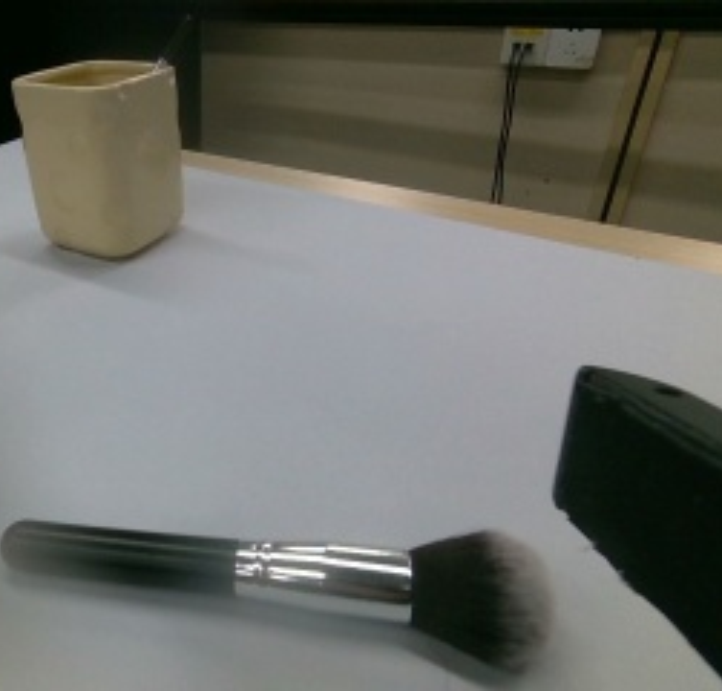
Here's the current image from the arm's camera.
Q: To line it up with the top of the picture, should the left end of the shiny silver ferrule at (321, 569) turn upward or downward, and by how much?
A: turn it downward by 6 degrees
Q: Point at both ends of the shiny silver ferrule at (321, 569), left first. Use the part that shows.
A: (236, 560) and (410, 578)
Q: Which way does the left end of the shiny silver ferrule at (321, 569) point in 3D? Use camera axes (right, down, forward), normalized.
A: (-1.00, -0.03, -0.03)
